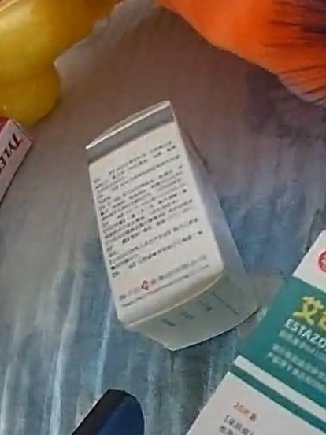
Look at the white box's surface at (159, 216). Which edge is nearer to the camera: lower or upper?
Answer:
the lower edge
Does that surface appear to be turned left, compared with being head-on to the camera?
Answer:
yes
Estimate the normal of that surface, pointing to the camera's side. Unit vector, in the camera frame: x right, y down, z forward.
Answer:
x=-0.43, y=-0.43, z=-0.79
